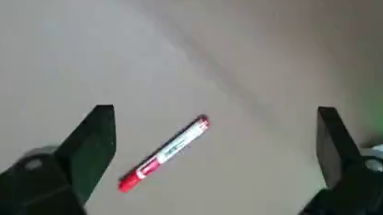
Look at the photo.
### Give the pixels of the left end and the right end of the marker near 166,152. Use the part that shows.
119,190 and 208,119

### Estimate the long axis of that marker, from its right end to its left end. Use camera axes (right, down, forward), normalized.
x=-0.78, y=0.59, z=0.21

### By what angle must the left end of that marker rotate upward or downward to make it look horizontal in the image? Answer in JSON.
{"turn": "up", "degrees": 39}

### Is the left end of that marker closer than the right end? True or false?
false

